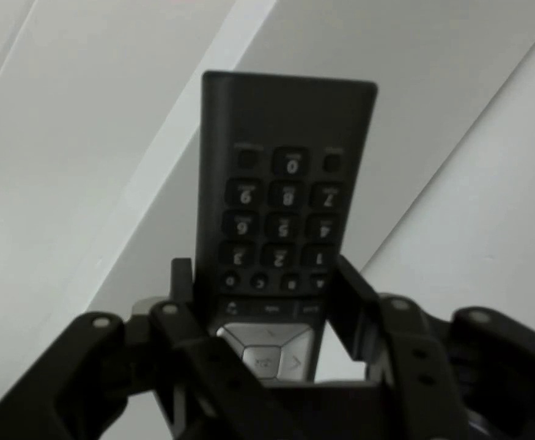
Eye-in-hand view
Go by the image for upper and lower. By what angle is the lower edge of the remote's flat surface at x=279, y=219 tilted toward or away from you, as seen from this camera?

away by 18°

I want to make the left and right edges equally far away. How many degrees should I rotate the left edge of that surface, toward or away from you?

turn it away from me by 18°

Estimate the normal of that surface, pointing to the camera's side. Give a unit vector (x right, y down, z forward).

[0.28, 0.30, -0.91]

